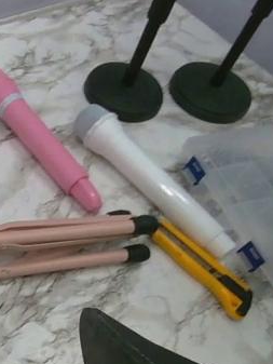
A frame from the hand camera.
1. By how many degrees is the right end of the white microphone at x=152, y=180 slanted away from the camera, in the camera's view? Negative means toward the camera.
-12
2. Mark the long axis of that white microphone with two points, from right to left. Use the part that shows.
x=227, y=253 and x=80, y=113
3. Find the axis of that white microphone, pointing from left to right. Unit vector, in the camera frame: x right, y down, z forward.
(0.69, 0.69, -0.22)
